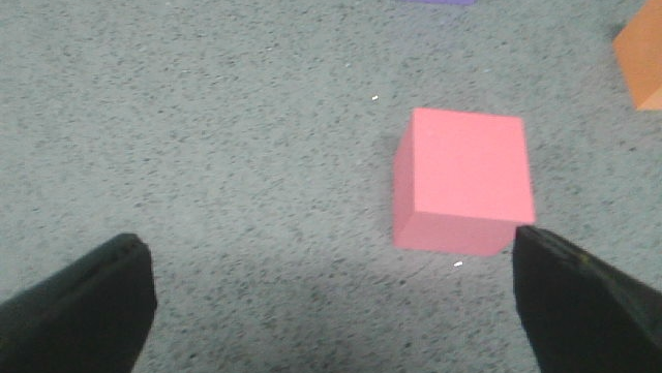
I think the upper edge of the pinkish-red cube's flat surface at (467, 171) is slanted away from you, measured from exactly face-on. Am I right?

yep

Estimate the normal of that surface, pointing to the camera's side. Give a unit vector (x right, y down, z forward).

[0.06, -0.40, -0.92]

